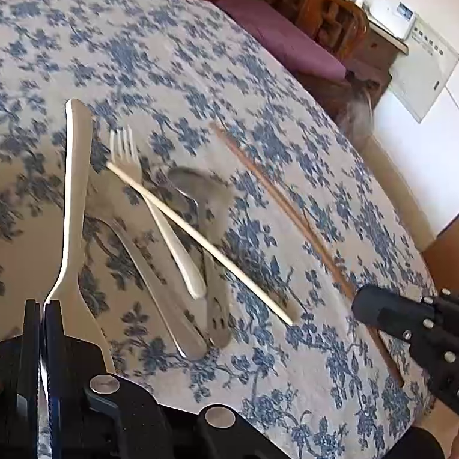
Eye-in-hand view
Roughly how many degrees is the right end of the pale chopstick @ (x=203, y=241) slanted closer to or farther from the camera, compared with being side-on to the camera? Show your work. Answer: Ends: right (x=293, y=325); left (x=107, y=163)
Axis, left to right (right, down, forward): [0.77, 0.64, 0.07]
Result: 2 degrees farther.
